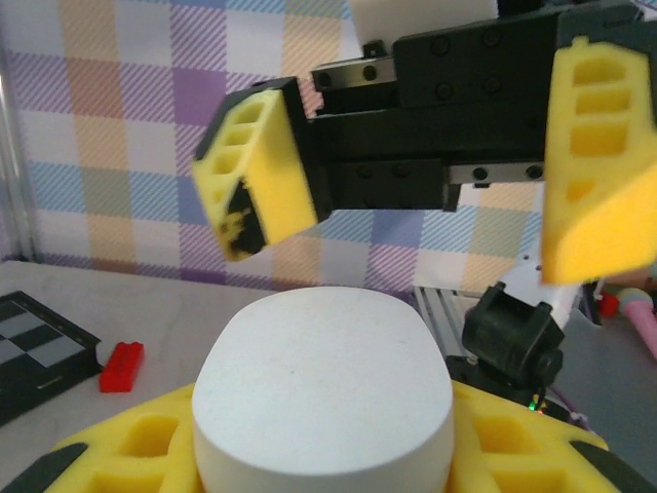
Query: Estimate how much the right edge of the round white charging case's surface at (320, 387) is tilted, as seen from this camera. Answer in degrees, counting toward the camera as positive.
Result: 2
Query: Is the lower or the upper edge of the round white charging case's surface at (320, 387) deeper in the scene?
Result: upper
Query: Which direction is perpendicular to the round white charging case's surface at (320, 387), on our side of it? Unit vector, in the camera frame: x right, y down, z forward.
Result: x=-0.01, y=-0.94, z=-0.35
